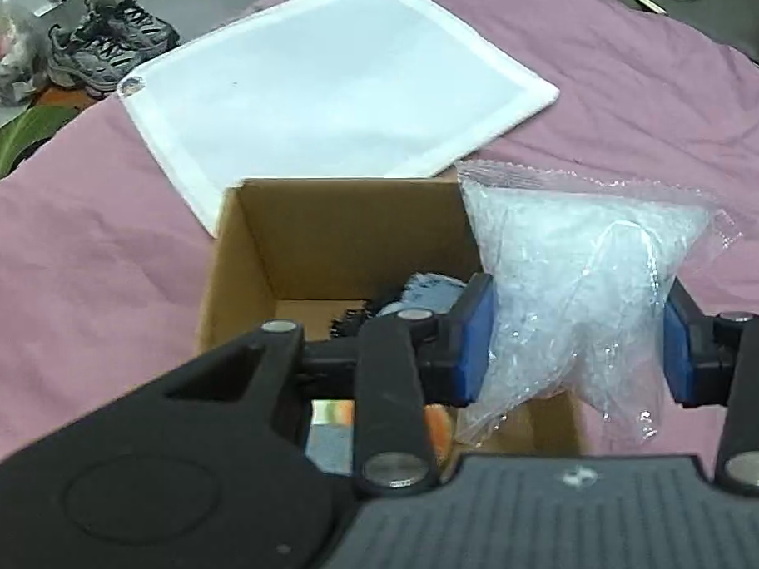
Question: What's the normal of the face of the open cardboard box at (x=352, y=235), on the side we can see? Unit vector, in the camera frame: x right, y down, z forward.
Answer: [-0.03, 0.78, -0.63]

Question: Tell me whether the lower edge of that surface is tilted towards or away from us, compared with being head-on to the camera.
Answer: Away.

